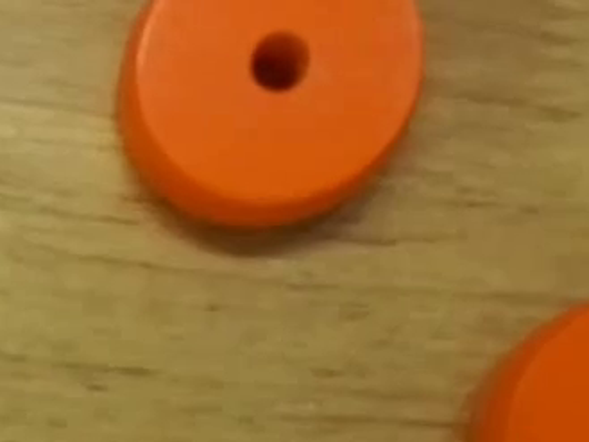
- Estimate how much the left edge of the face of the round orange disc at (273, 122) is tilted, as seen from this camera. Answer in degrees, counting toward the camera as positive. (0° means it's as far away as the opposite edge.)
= 13
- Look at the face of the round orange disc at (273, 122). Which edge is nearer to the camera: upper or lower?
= lower
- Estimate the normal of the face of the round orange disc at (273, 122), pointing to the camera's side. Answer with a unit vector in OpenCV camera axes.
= [0.24, -0.25, -0.94]
